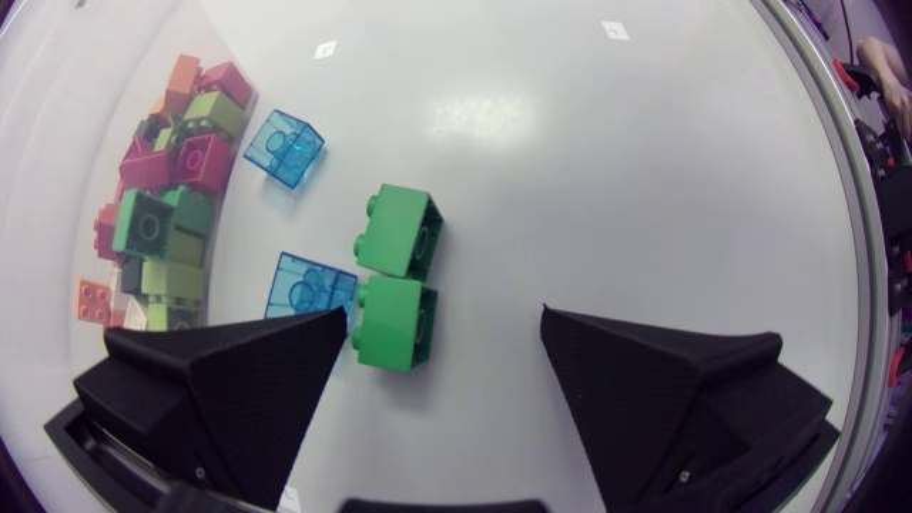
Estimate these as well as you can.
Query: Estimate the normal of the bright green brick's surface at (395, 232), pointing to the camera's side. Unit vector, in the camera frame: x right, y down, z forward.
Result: x=-0.10, y=-0.18, z=-0.98
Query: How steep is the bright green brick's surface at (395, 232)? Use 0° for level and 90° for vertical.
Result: 1°.
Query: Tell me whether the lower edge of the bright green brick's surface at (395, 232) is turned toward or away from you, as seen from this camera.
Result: Toward.
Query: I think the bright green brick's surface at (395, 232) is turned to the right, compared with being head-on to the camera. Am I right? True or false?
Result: False.
